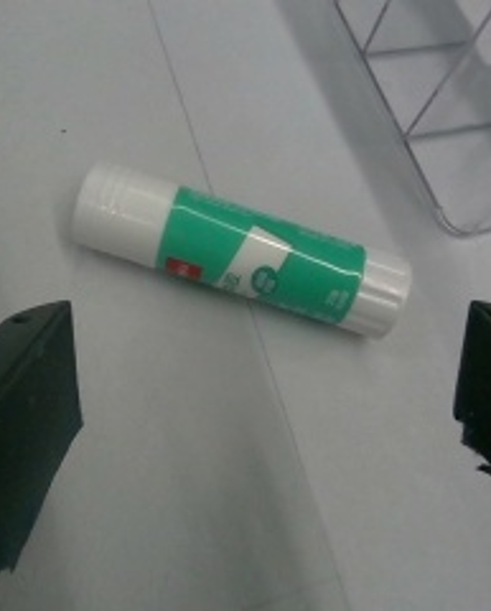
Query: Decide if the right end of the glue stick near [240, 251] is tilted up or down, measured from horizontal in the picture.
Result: down
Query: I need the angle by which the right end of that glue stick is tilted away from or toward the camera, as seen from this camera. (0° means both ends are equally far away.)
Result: away by 2°
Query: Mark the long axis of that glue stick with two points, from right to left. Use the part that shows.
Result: [404, 303] and [78, 199]
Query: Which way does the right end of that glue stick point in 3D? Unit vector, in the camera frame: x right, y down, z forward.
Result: (0.95, 0.30, 0.06)
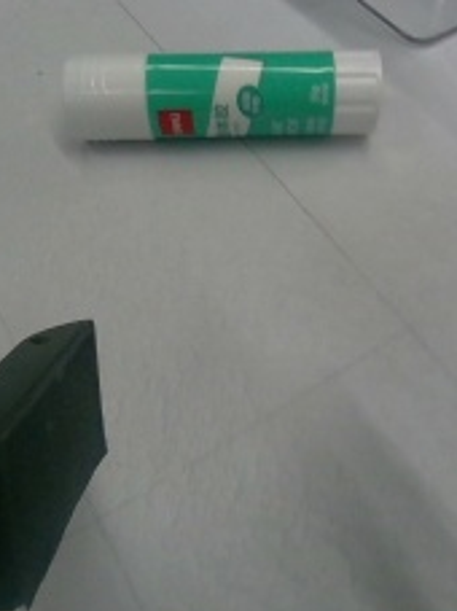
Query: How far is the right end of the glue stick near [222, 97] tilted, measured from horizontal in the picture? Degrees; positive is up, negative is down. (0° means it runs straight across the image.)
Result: 1
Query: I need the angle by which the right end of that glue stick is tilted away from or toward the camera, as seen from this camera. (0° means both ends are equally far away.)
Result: toward by 4°
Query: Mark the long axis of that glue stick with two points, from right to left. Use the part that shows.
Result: [378, 94] and [62, 100]
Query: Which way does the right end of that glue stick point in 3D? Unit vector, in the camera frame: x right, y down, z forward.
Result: (1.00, -0.01, -0.06)
